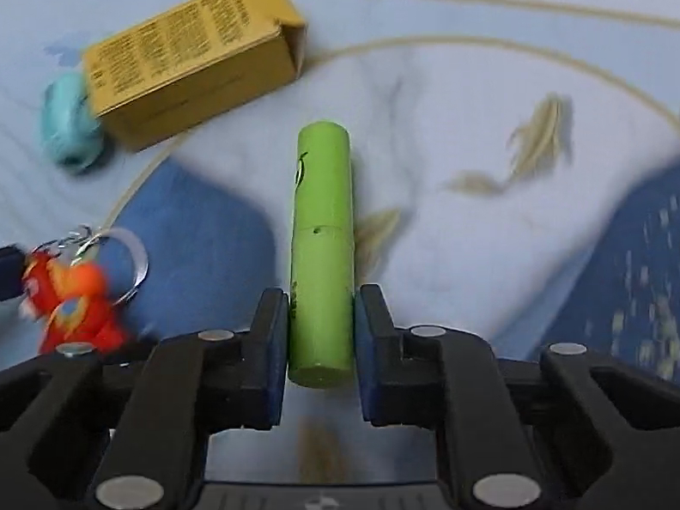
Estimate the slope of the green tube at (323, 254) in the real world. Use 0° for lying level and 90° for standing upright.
19°
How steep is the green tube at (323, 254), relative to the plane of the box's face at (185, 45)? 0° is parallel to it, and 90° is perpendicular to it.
20°
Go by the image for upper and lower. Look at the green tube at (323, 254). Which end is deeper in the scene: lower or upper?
the upper end
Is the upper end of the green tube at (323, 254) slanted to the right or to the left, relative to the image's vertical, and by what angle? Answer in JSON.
{"direction": "right", "degrees": 1}
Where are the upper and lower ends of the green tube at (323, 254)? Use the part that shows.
(324, 121) and (321, 387)
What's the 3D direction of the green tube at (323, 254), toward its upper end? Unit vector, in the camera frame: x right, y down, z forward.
(-0.01, -0.80, 0.60)
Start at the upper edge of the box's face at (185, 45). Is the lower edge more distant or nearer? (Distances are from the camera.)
nearer
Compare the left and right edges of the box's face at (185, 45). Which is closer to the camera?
the right edge
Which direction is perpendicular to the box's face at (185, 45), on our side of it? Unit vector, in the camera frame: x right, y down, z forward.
(-0.15, -0.29, -0.95)
